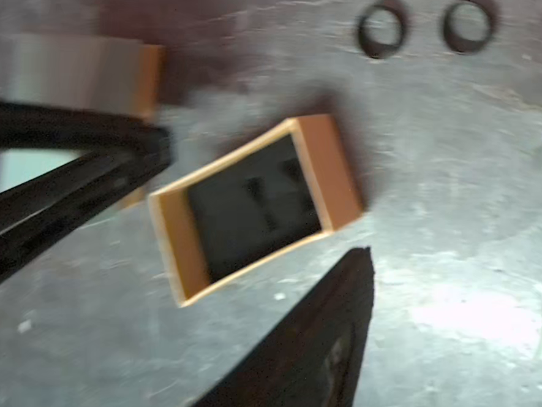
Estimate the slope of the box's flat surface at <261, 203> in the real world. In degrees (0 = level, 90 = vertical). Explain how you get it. Normal (right, down, forward): x=-0.65, y=0.23, z=-0.72
Up: x=-0.64, y=0.21, z=-0.74
Result: 1°
